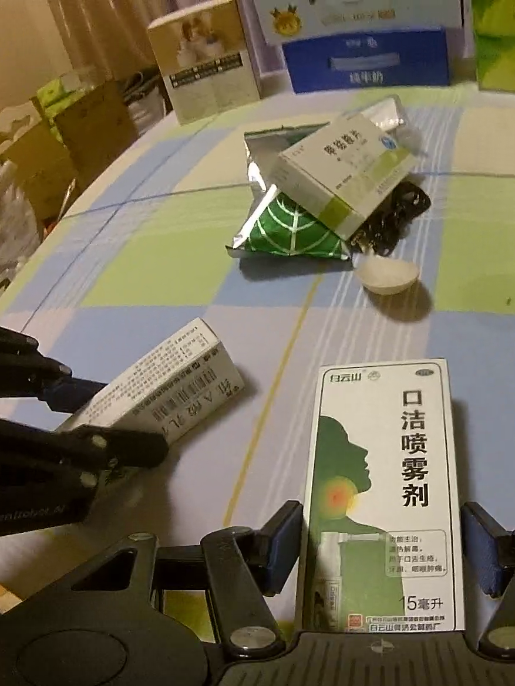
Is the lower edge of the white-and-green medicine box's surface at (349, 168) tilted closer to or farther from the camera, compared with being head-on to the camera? Closer
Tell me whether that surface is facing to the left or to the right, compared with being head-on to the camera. Right
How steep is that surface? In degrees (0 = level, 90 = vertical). 41 degrees
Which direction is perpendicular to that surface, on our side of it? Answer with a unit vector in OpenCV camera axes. (0.32, -0.44, -0.84)
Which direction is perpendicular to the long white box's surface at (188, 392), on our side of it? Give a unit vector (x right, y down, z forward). (0.53, 0.47, -0.70)
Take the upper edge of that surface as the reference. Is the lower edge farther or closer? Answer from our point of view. Farther
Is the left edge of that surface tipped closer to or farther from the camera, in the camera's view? Closer
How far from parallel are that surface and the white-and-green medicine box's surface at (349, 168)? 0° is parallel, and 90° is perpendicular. 56 degrees
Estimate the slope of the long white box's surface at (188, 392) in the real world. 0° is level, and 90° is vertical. 90 degrees
